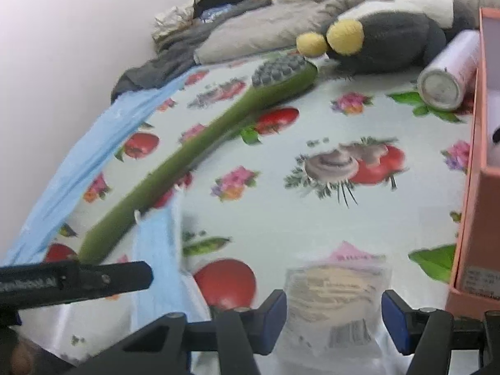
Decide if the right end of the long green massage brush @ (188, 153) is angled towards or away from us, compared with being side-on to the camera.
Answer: Away
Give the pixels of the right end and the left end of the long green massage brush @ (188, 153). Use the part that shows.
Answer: (311, 60) and (84, 265)
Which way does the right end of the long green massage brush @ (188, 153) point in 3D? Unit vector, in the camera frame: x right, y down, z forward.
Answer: [0.68, -0.67, 0.30]
